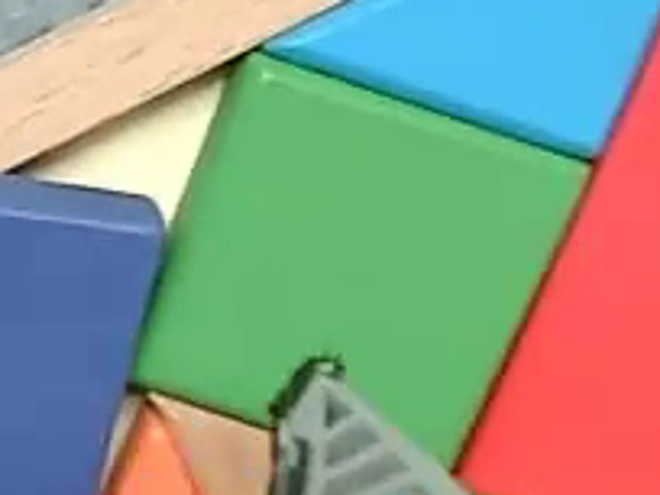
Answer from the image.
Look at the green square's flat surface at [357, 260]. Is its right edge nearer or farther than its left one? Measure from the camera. Farther.
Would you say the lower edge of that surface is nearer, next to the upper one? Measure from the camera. No.
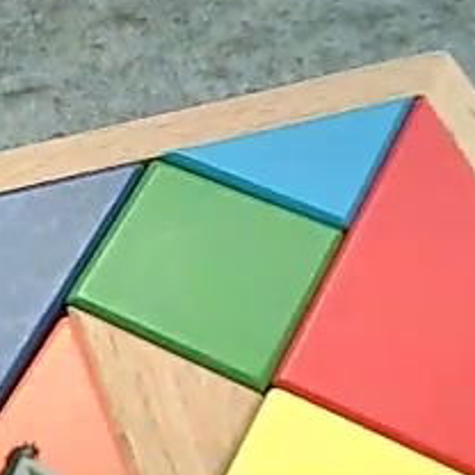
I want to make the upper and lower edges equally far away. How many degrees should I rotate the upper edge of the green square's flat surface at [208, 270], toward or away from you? Turn it 34° toward me.
